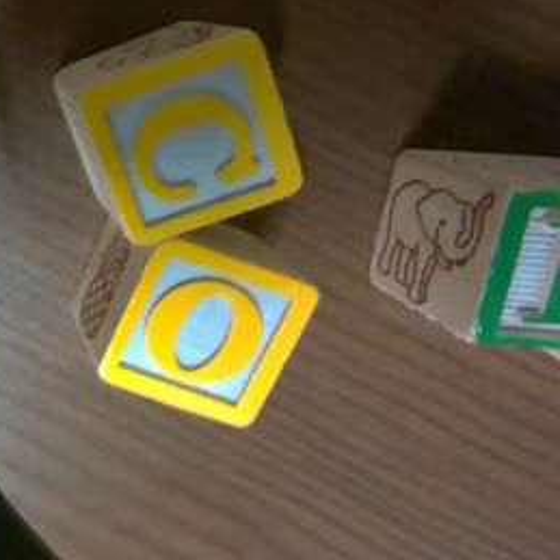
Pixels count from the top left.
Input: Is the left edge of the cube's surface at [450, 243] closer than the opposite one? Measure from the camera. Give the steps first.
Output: Normal (right, down, forward): x=-0.90, y=-0.10, z=-0.42
Result: nope
